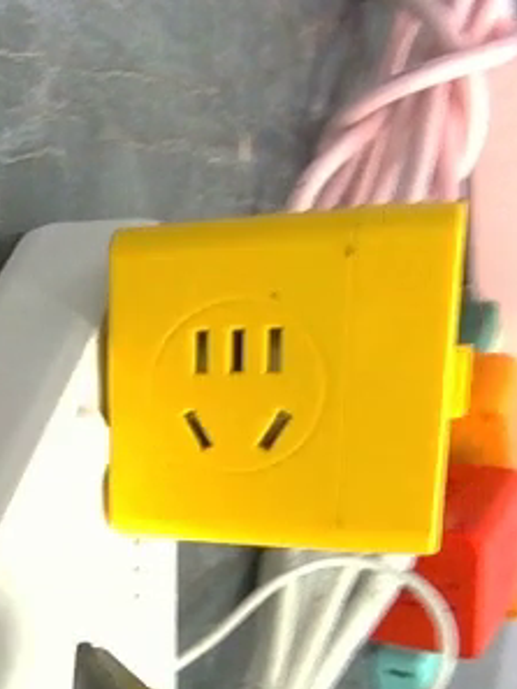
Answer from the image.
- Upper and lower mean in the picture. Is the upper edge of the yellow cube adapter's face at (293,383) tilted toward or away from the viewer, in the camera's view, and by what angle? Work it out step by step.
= Normal (right, down, forward): x=-0.21, y=0.05, z=-0.98
Result: 5° toward
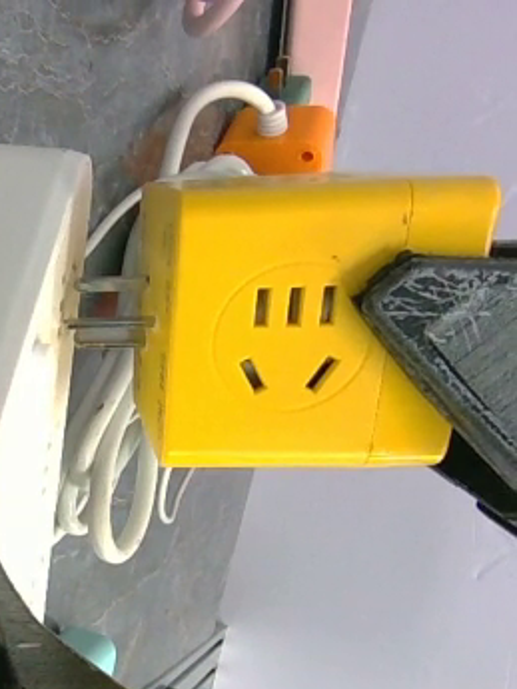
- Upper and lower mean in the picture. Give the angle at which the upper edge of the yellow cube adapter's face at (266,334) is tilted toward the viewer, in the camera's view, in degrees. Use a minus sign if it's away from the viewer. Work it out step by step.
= Normal (right, down, forward): x=0.20, y=0.21, z=-0.96
Result: 12
